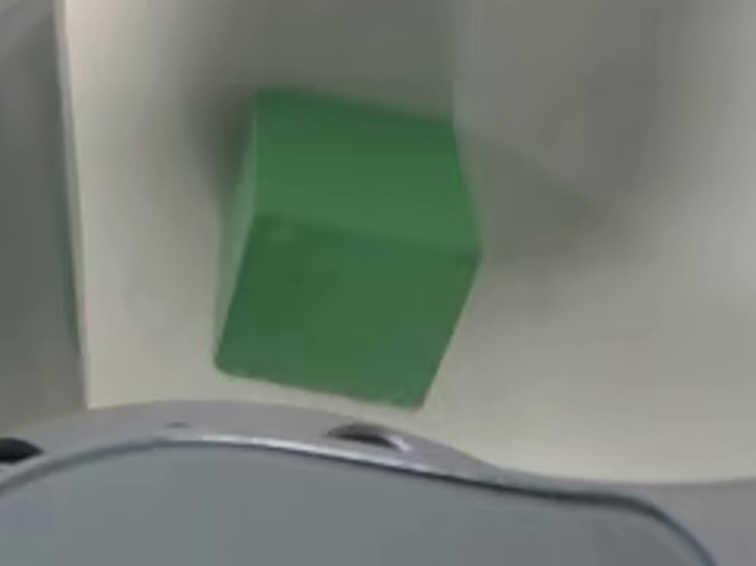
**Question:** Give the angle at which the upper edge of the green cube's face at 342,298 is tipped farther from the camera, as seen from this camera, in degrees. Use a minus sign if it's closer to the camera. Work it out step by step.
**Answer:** Normal (right, down, forward): (0.05, 0.63, -0.77)
Result: -40

